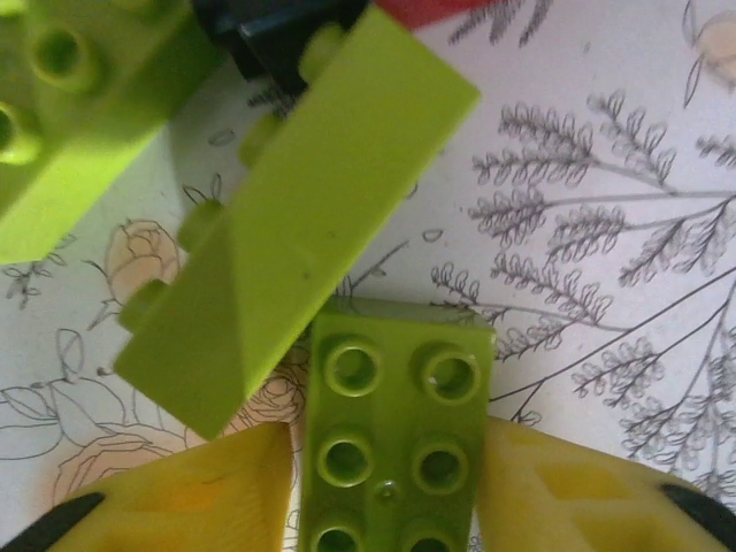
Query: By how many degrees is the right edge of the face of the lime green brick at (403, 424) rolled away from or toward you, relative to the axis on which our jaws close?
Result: 0°
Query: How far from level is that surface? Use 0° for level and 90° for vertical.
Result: 1°
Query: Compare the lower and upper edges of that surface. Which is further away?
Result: lower
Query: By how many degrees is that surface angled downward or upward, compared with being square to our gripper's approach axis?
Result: 18° up
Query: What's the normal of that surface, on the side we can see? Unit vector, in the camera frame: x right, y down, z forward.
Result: [-0.03, 0.13, -0.99]
